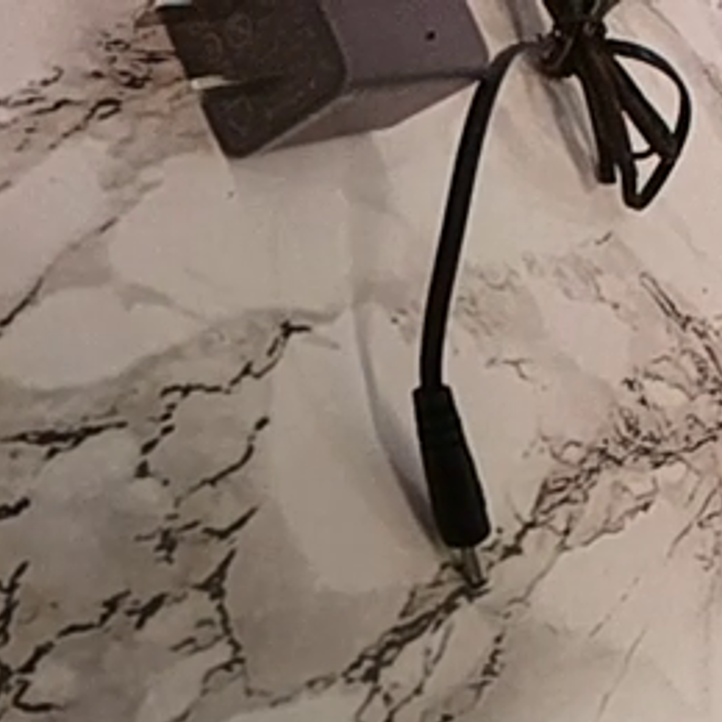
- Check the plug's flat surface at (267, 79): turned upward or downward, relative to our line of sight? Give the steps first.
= Normal (right, down, forward): [-0.62, 0.36, -0.69]
Result: Downward
